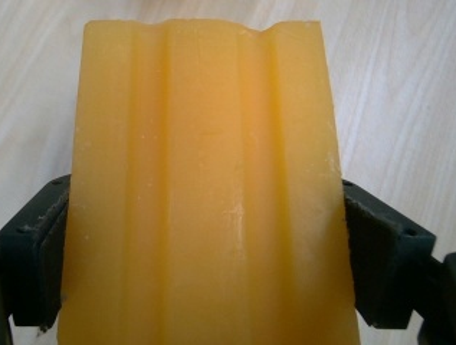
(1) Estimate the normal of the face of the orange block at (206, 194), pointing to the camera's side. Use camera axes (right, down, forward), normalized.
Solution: (0.17, -0.18, -0.97)
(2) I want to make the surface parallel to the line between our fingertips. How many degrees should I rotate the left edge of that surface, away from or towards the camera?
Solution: Turn it towards the camera by 1°.
